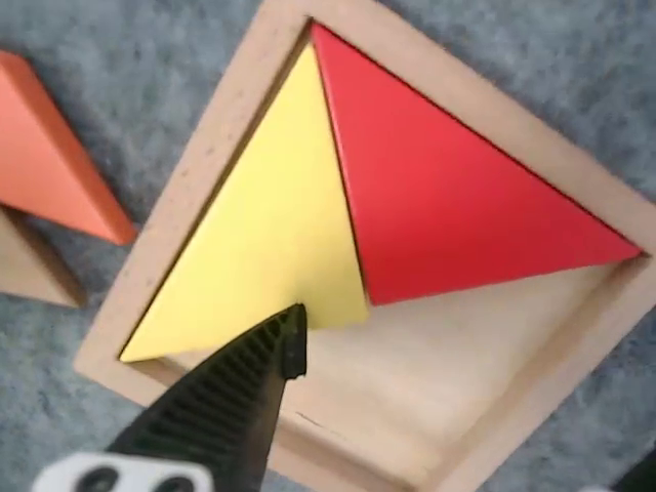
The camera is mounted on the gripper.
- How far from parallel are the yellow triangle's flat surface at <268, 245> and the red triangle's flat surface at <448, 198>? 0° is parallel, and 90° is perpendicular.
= 2 degrees
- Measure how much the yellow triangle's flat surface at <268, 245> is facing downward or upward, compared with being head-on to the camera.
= 21 degrees down
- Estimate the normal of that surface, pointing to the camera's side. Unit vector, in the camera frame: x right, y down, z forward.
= x=-0.05, y=0.35, z=-0.94
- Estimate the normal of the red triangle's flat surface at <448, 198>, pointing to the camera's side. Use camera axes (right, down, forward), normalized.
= x=-0.04, y=0.32, z=-0.95
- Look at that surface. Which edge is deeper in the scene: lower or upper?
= lower
